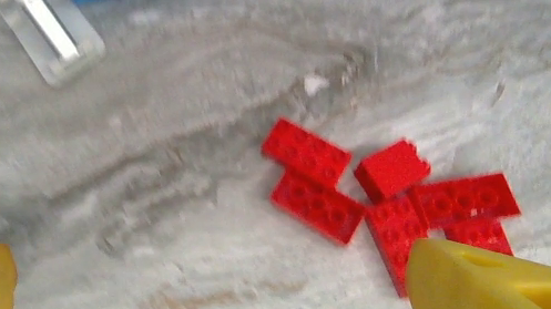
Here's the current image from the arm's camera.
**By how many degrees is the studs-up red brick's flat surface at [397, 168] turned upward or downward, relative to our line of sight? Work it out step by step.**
Normal (right, down, forward): x=0.03, y=-0.31, z=-0.95
Result: 17 deg upward.

